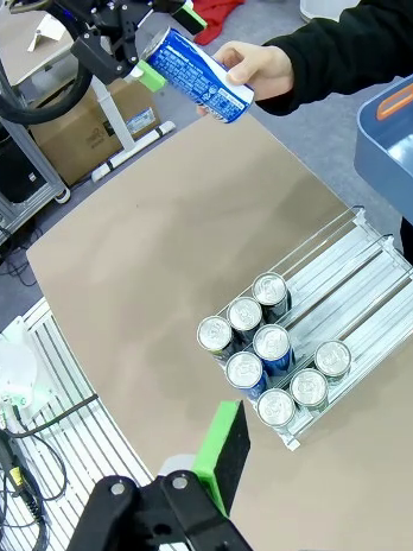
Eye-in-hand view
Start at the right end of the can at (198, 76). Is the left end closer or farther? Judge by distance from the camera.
Closer

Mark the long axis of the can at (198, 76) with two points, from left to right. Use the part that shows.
(153, 39) and (242, 114)

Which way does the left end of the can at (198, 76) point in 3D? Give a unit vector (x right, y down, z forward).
[-0.76, -0.41, -0.50]

